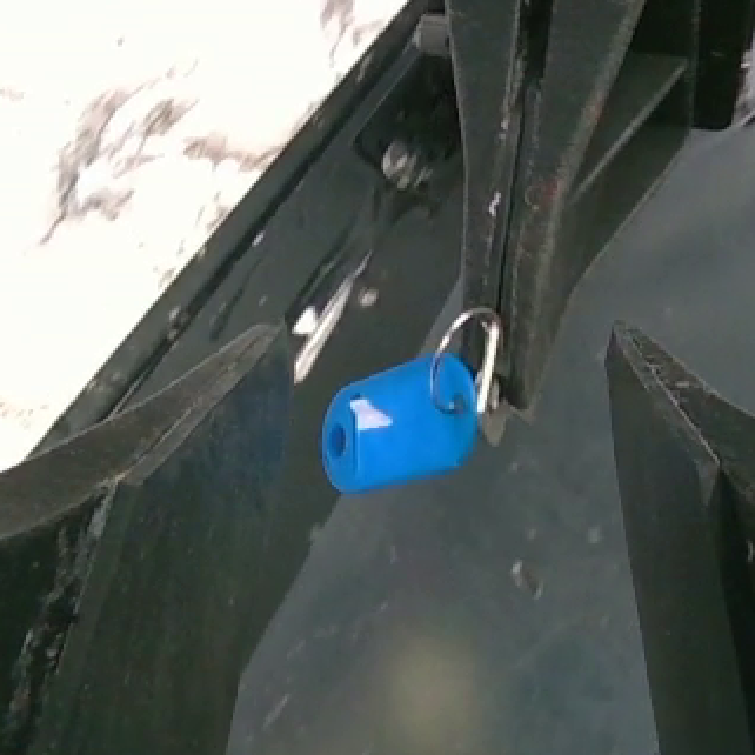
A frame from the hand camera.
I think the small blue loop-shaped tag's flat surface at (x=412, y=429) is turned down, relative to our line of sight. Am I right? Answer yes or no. Yes.
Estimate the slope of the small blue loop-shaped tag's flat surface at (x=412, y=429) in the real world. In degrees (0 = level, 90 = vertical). 69°.
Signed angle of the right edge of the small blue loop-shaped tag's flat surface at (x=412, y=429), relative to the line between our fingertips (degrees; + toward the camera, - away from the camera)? 28
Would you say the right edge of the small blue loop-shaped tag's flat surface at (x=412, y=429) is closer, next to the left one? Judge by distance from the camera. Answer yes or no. Yes.
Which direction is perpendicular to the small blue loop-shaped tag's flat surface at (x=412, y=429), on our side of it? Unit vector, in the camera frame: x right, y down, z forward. [-0.57, 0.12, -0.81]
